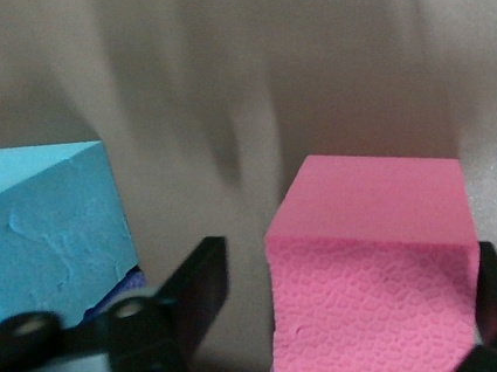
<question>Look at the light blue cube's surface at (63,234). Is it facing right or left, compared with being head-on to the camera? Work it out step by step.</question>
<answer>Normal (right, down, forward): (0.91, -0.04, -0.41)
Result: right</answer>
